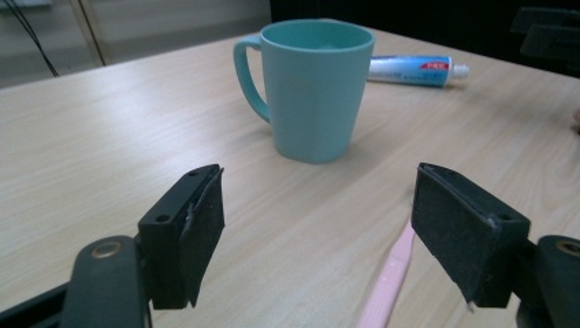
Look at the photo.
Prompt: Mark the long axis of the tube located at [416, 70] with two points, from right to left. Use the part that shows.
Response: [468, 72] and [369, 68]

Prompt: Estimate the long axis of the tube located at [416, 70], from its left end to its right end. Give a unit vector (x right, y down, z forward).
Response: [0.97, 0.11, -0.21]

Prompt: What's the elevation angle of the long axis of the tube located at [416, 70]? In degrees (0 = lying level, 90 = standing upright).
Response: 4 degrees

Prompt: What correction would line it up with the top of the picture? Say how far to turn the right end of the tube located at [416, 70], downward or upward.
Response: turn it upward by 2 degrees

